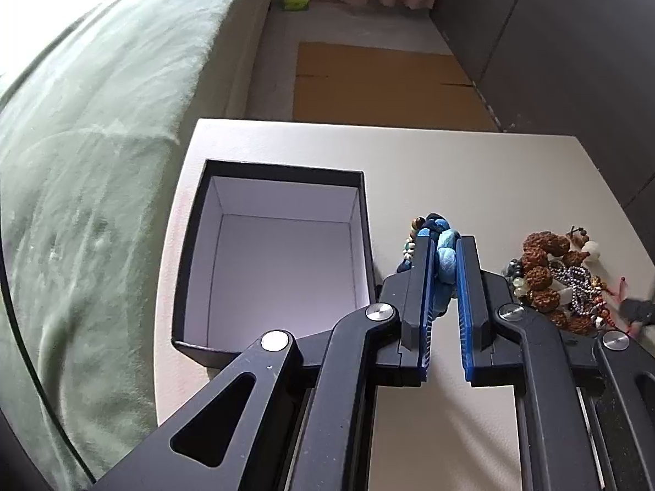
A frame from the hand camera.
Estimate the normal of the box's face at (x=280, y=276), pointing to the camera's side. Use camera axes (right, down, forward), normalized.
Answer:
x=0.04, y=-0.48, z=-0.88
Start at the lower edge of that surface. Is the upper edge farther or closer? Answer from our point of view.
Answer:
farther
